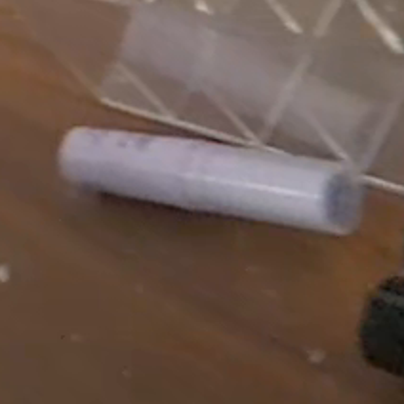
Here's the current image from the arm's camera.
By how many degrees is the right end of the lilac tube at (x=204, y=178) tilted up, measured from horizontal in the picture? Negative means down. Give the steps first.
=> Ends: right (x=364, y=204); left (x=57, y=154)
Result: -9
